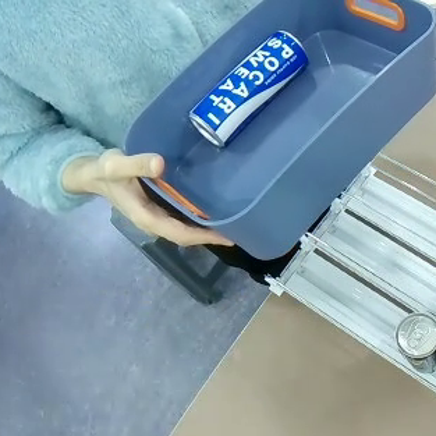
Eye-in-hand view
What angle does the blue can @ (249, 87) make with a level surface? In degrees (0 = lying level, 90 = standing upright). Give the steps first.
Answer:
Ends: upper (296, 39); lower (204, 136)
Axis, lower to upper (right, down, forward): x=0.62, y=-0.78, z=0.08
Up: x=-0.44, y=-0.43, z=-0.79
Result: 0°
